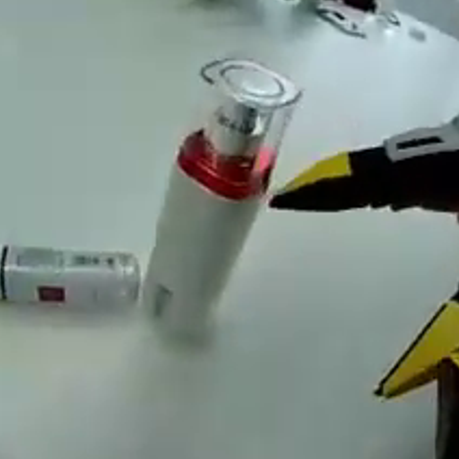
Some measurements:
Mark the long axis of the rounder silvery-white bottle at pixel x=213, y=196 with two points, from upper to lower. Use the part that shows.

x=260, y=63 and x=166, y=328

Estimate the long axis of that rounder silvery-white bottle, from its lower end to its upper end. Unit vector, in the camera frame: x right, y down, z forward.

[0.30, -0.76, -0.58]

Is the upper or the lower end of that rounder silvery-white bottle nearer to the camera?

upper

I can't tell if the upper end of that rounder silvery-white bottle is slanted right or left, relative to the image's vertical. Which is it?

right

